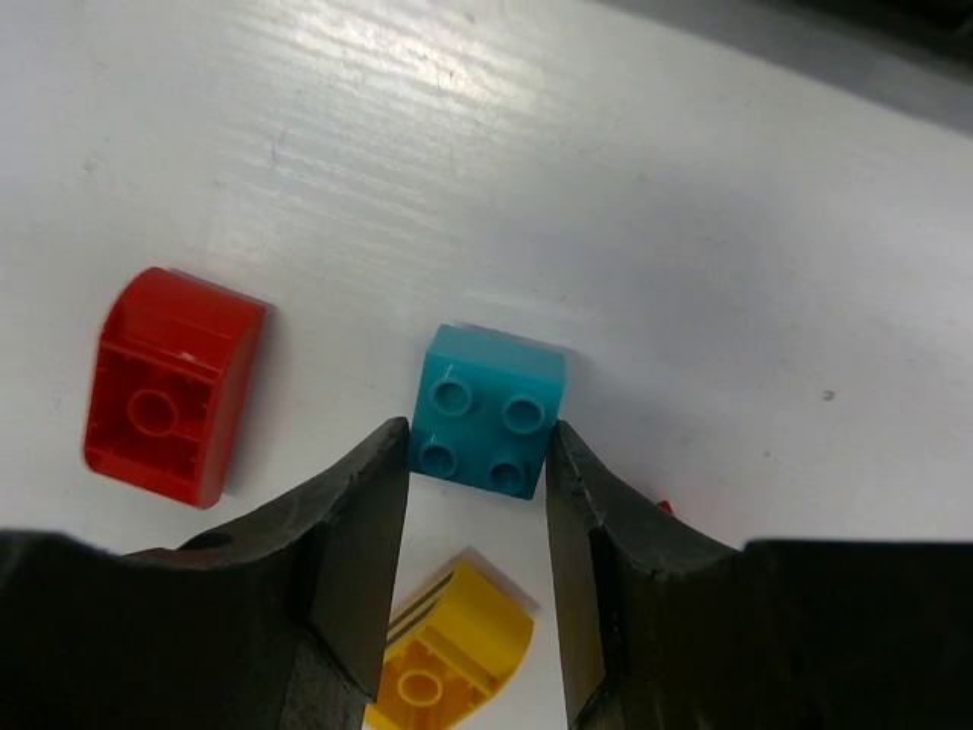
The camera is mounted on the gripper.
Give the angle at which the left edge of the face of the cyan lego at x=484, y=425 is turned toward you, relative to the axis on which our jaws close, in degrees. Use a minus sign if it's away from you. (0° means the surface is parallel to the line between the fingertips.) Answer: -2
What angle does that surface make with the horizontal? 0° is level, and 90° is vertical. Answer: 3 degrees
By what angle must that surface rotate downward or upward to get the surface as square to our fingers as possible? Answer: turn it 36 degrees downward
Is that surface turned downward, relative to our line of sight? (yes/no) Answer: yes
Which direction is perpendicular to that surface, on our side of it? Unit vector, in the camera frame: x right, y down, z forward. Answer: x=-0.07, y=0.25, z=-0.96
